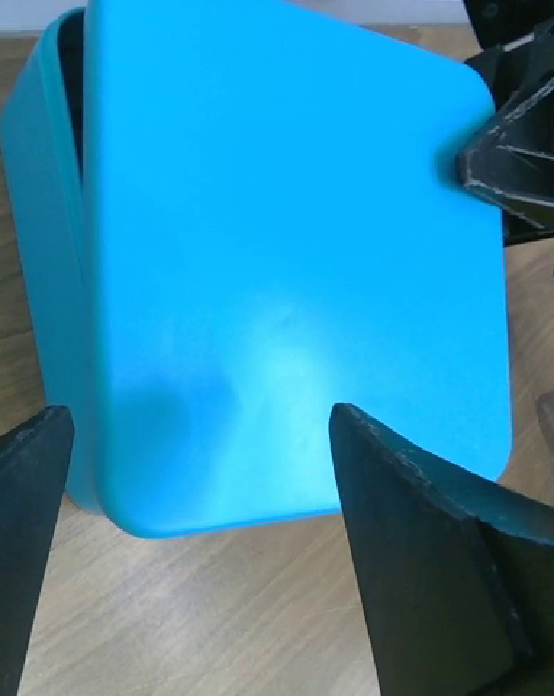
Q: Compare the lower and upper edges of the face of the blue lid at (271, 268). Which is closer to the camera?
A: Lower
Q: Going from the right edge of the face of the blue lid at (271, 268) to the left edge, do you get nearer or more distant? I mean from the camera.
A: Nearer
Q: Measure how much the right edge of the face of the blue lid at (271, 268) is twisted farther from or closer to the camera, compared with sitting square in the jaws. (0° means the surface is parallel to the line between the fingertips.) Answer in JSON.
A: {"direction": "farther", "degrees": 26}
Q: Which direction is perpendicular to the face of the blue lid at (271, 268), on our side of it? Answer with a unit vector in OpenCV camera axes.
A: [0.54, -0.10, -0.83]
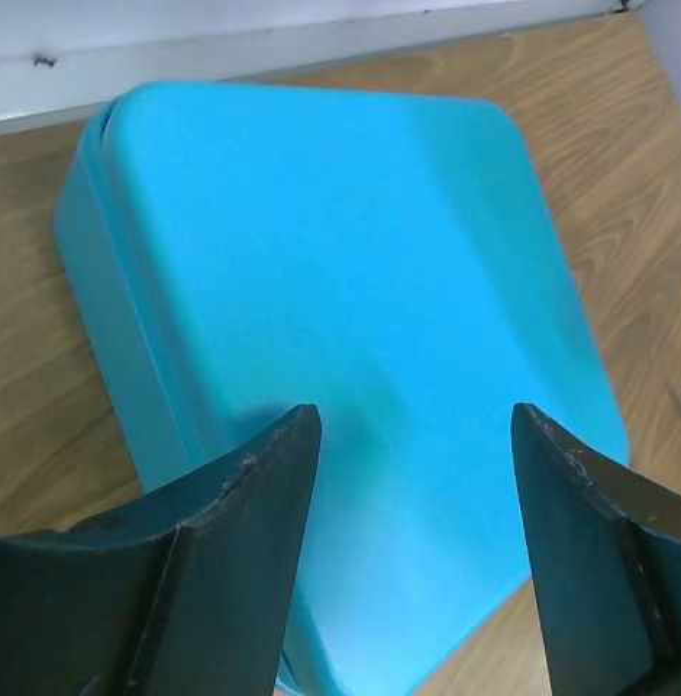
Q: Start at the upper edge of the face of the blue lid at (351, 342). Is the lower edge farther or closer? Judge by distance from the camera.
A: Closer
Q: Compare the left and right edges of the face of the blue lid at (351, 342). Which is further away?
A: Right
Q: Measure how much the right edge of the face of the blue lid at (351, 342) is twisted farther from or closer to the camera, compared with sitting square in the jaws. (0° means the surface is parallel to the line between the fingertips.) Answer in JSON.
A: {"direction": "farther", "degrees": 38}
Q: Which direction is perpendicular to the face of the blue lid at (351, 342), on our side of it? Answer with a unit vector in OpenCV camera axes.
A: [0.51, -0.25, -0.82]
